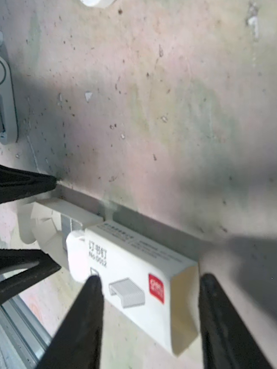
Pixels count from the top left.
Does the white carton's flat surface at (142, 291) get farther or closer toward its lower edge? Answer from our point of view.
Farther
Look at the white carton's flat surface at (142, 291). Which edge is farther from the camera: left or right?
The left edge
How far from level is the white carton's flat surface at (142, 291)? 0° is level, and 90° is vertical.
2°
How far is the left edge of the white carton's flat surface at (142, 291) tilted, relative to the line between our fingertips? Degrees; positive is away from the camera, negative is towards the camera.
46
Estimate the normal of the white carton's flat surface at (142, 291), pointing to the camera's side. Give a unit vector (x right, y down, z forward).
(-0.72, 0.24, -0.65)
